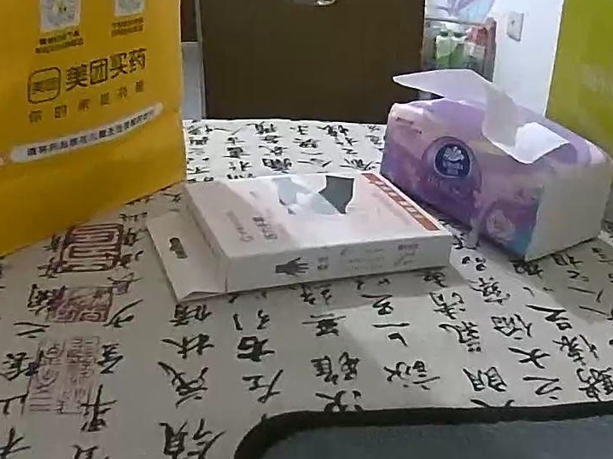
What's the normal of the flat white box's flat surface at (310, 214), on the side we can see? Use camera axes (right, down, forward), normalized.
(0.09, -0.88, -0.46)

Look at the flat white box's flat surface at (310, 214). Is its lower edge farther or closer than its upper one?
closer

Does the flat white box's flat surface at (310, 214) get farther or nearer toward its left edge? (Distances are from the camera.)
nearer

